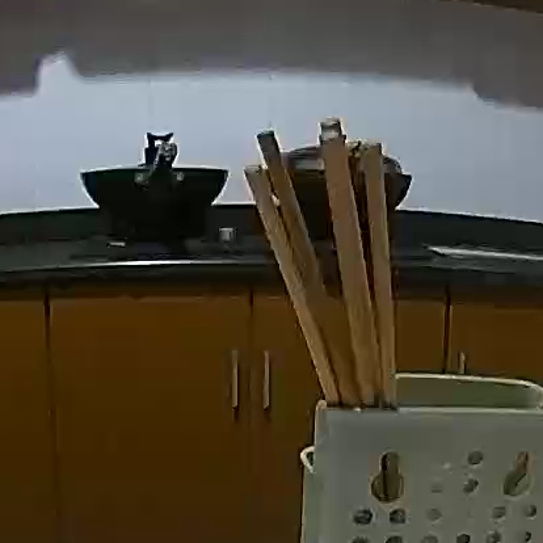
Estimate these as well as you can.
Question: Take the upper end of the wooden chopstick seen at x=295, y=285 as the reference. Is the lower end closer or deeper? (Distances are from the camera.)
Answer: deeper

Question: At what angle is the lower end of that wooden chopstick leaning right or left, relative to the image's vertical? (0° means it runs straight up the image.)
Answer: right by 20 degrees

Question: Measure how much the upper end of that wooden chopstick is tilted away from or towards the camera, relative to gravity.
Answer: towards by 25 degrees

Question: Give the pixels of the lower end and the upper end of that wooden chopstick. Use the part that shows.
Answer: x=336, y=404 and x=251, y=167

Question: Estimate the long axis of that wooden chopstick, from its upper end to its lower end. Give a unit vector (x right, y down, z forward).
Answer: x=0.30, y=0.84, z=0.45

